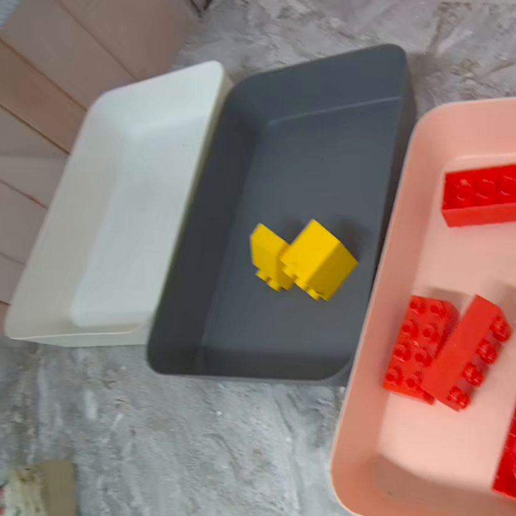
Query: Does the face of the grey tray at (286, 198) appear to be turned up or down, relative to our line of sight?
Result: up
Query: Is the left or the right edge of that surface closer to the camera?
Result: the right edge
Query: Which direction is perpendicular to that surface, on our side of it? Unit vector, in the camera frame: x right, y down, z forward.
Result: (-0.62, -0.47, -0.63)
